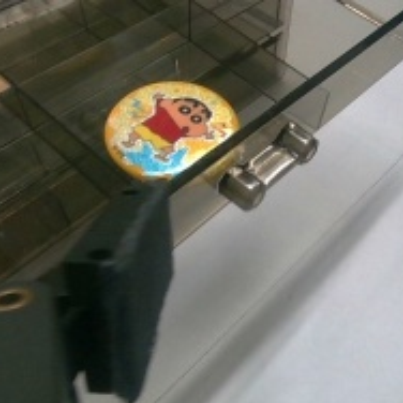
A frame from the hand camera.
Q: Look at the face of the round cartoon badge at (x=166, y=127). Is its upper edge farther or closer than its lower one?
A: Farther.
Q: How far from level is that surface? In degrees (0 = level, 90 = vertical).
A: 3°.
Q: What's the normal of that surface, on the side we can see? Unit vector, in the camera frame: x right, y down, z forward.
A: (-0.04, -0.59, -0.81)
